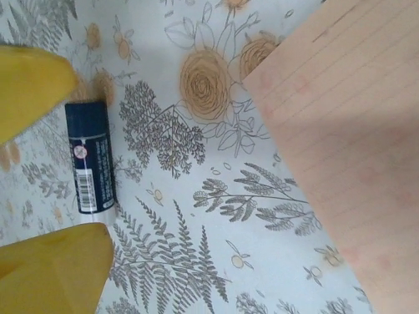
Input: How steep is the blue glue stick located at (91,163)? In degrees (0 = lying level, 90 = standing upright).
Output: 1°
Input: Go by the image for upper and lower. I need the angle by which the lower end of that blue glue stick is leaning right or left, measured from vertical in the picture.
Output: 9° right
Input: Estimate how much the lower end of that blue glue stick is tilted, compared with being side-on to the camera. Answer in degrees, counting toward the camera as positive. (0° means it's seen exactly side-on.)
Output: -16
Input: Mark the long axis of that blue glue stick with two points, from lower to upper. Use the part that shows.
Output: (101,227) and (82,101)
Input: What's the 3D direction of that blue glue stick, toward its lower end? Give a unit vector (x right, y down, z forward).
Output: [0.09, 0.95, 0.29]
